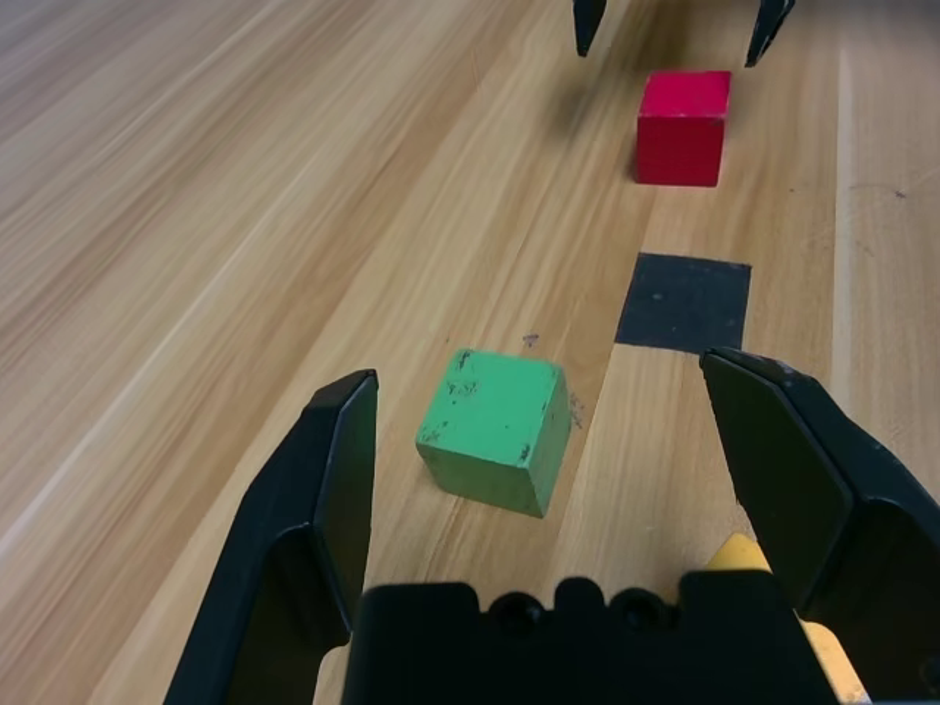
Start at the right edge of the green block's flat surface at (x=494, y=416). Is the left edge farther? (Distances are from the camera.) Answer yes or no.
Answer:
Yes
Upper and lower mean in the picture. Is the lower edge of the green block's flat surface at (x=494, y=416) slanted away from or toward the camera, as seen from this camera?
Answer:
Toward
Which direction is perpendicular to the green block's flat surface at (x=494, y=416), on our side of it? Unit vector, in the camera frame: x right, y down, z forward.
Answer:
[-0.21, -0.62, -0.76]
